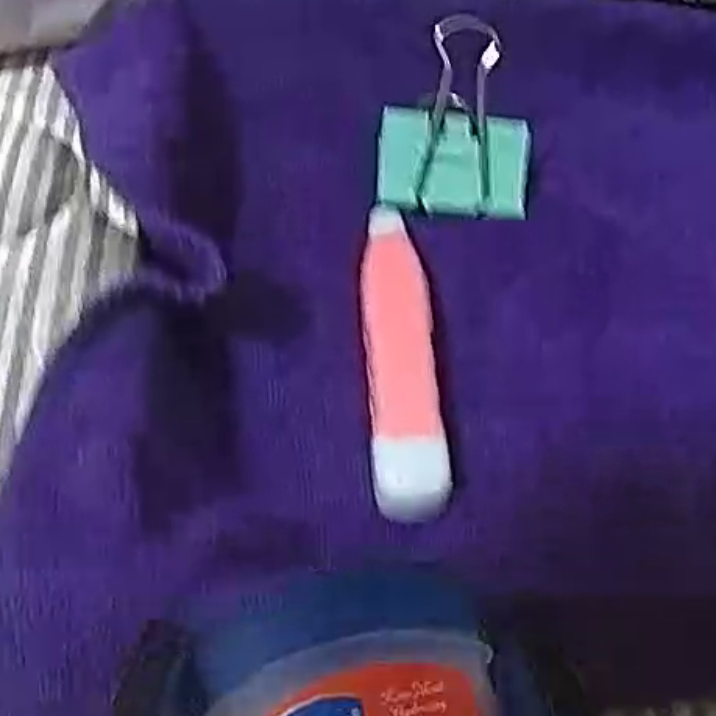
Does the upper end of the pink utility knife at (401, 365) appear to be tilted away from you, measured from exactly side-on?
Yep
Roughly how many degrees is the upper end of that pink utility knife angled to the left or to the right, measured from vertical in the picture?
6 degrees left
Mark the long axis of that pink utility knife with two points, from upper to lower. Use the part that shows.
(383, 209) and (418, 521)
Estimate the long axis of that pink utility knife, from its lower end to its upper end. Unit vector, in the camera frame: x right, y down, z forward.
[-0.06, -0.78, 0.63]
